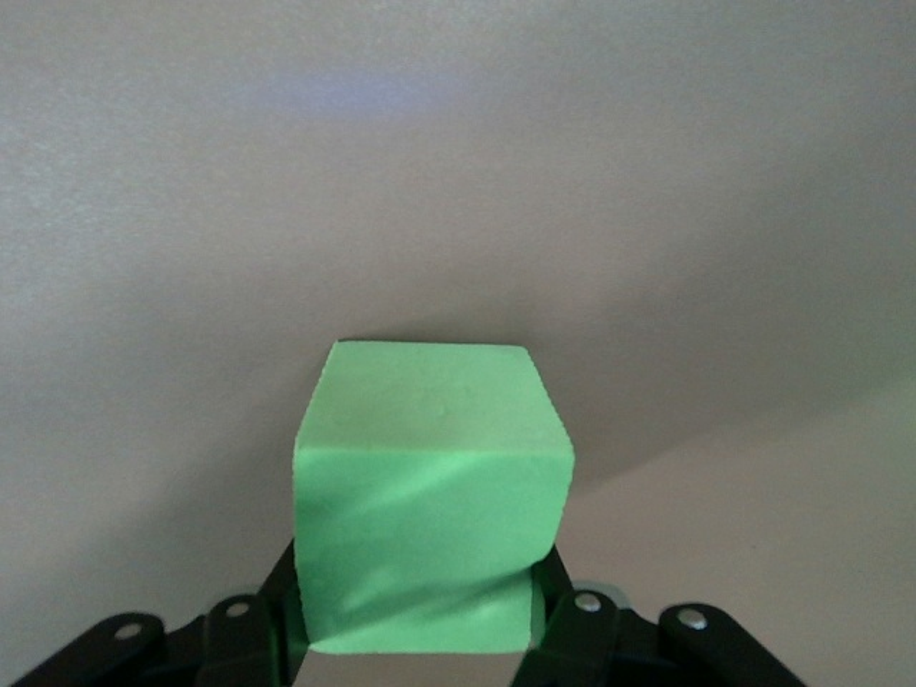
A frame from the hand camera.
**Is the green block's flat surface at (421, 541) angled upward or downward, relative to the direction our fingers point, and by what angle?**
16° downward

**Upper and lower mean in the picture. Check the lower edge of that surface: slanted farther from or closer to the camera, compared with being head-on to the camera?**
farther from the camera

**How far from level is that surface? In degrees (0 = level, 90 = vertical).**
2°

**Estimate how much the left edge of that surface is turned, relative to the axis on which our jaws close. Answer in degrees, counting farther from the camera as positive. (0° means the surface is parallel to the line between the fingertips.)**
-4

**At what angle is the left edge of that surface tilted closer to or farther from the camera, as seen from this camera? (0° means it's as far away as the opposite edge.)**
2° closer to the camera

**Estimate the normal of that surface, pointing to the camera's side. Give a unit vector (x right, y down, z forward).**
x=0.08, y=0.38, z=-0.92

